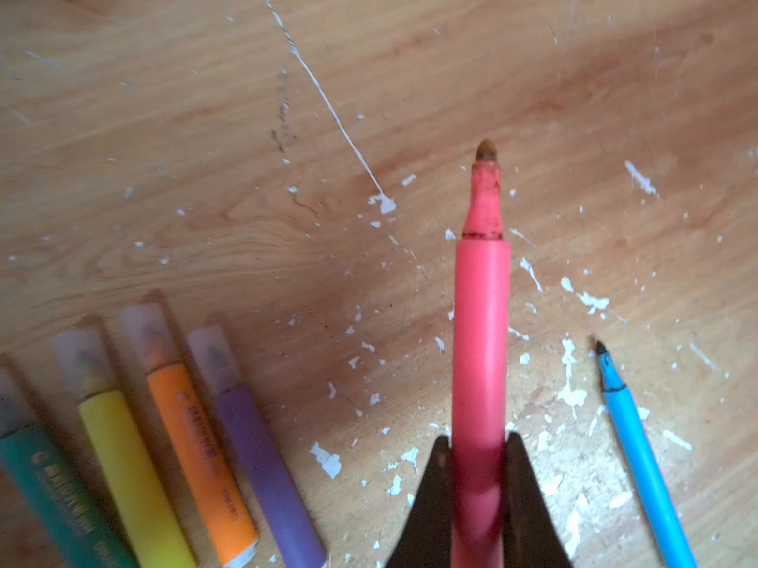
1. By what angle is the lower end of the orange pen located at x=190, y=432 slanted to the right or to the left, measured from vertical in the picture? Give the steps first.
Ends: lower x=244, y=564; upper x=138, y=304
Result: right by 22°
